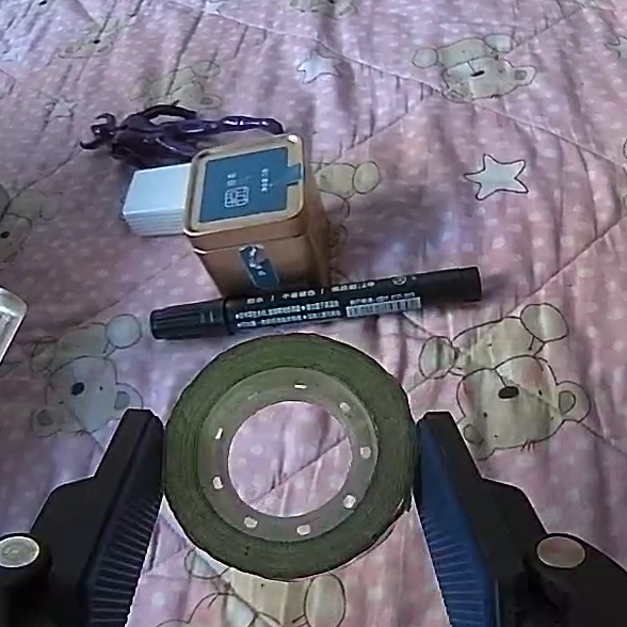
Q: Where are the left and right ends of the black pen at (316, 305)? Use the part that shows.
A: (150, 326) and (481, 282)
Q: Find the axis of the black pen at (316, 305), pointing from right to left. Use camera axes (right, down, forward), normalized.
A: x=-0.98, y=0.13, z=0.14
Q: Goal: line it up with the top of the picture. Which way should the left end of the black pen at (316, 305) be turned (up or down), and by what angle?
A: Turn it 8° up
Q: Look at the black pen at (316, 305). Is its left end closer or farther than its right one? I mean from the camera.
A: Farther
